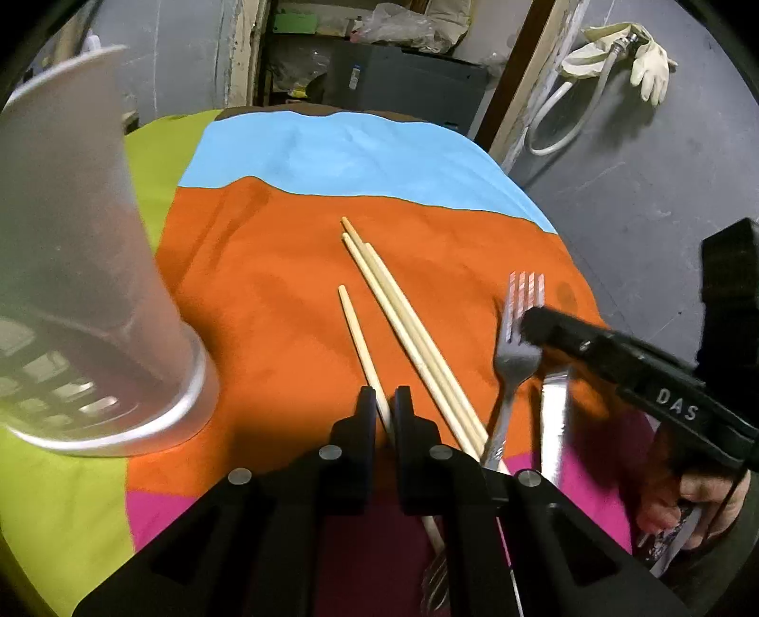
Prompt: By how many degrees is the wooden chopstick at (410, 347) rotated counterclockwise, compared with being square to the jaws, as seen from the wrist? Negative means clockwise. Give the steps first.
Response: Ends: upper (344, 233); lower (474, 462)
Axis, lower to upper (right, down, forward): [-0.44, -0.79, 0.43]
Fingers: [-0.01, -0.22, 0.97]
Result: 34

